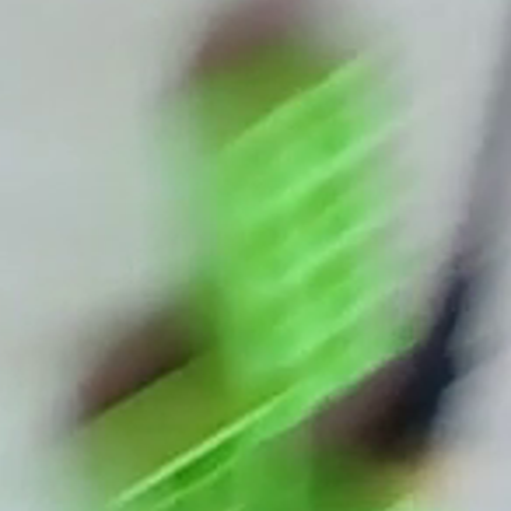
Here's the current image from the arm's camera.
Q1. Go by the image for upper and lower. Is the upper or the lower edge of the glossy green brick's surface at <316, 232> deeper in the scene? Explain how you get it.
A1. Normal (right, down, forward): (0.65, 0.38, -0.66)
Result: lower

